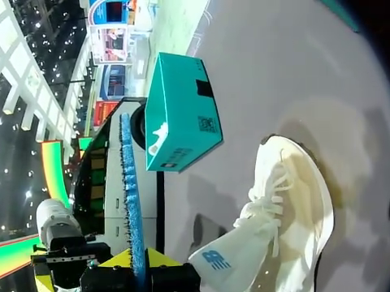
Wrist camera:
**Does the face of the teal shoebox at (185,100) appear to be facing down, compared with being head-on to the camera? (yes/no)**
no

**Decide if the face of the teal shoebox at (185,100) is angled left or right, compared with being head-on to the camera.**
right

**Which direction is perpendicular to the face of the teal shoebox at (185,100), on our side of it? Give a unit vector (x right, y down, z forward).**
[0.39, -0.36, -0.85]

